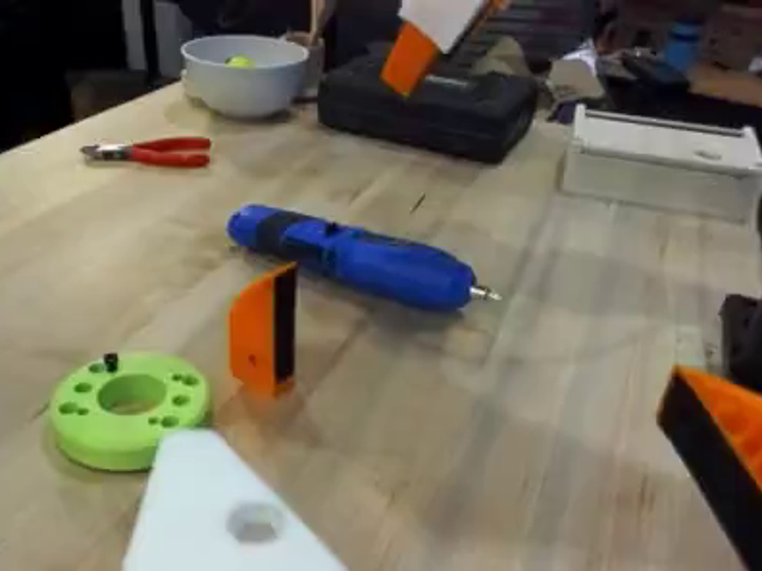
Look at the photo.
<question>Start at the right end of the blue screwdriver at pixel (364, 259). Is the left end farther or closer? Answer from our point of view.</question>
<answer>Farther.</answer>
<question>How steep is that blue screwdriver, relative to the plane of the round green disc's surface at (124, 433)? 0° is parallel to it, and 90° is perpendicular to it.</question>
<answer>1°.</answer>
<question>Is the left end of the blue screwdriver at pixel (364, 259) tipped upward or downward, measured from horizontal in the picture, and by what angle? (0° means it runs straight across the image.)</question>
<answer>17° up.</answer>
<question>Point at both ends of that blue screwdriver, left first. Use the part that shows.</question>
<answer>(230, 217) and (498, 301)</answer>
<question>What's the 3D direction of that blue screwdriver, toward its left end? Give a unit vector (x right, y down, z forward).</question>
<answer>[-0.88, -0.29, 0.37]</answer>
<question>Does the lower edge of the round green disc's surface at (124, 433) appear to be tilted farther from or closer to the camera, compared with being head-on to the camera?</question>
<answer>Closer.</answer>
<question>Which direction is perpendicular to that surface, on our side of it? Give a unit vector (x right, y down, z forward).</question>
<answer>[0.09, -0.86, -0.51]</answer>
